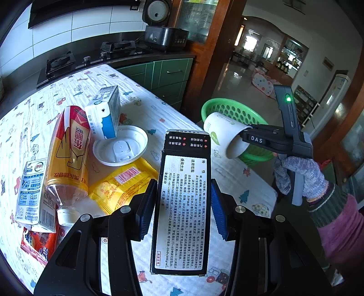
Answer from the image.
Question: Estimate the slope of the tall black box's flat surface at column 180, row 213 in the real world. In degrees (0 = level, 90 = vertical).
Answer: 11°

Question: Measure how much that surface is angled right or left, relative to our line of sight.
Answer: 5° right

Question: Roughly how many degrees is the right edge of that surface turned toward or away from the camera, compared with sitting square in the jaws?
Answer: 5° away

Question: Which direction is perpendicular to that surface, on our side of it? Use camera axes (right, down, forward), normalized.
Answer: x=0.09, y=-0.51, z=-0.86

